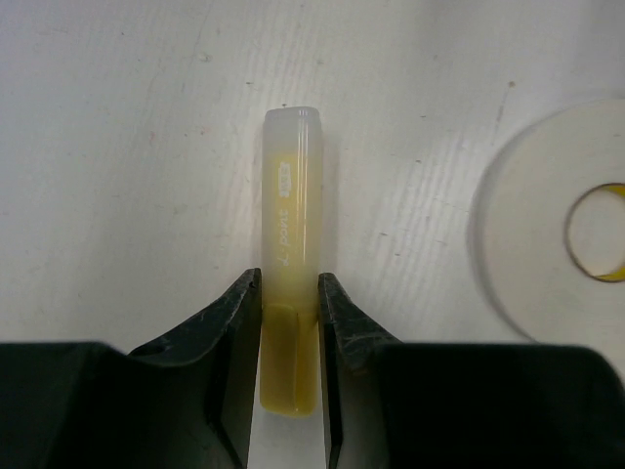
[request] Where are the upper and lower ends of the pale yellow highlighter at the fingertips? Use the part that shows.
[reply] x=292, y=106 and x=286, y=416
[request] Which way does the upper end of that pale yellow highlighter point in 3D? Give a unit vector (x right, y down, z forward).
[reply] [0.02, -1.00, 0.05]
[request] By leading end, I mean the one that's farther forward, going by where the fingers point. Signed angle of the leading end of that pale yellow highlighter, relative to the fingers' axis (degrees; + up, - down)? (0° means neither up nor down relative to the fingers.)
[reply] 37
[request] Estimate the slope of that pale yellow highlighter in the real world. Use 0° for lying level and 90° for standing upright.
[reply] 4 deg.
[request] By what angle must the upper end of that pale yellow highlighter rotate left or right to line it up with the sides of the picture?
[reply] Turn it left by 1 deg.
